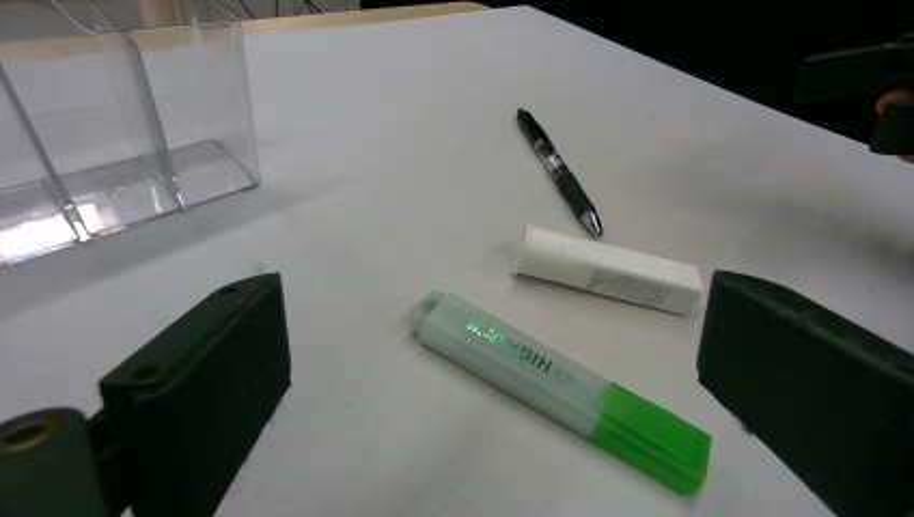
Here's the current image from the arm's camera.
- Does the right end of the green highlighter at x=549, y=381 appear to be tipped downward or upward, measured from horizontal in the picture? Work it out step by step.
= Ends: right x=708, y=471; left x=417, y=306
Result: downward
